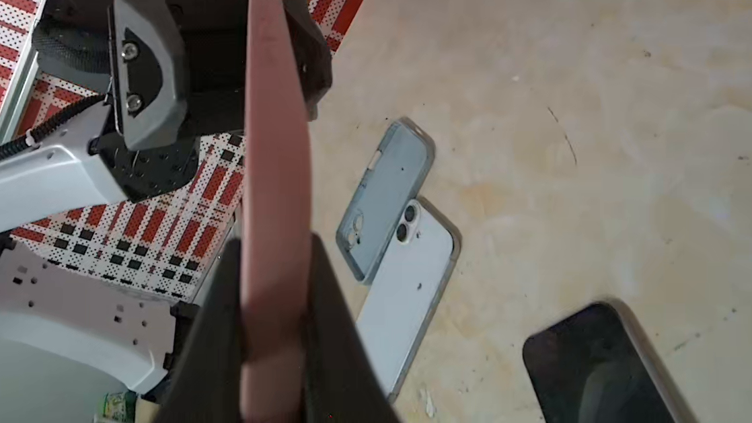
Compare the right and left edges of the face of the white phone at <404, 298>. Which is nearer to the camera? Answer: Right
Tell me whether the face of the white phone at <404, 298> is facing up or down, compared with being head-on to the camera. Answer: Up
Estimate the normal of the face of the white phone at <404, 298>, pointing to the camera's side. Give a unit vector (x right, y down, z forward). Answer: (-0.78, -0.21, -0.59)
